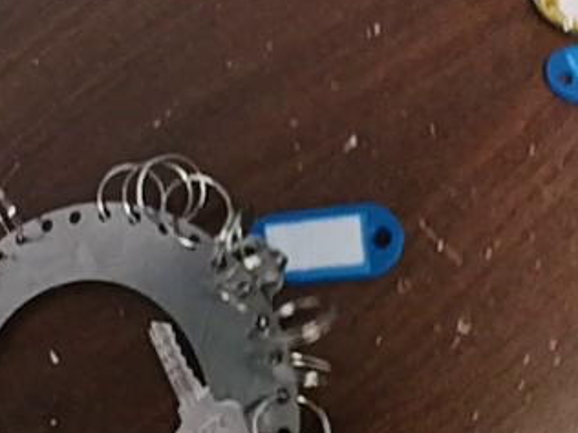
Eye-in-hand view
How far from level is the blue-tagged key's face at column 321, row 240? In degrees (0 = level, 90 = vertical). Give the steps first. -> Normal (right, down, forward): (-0.23, -0.32, -0.92)
Up: (-0.15, -0.35, -0.93)
Result: 5 degrees
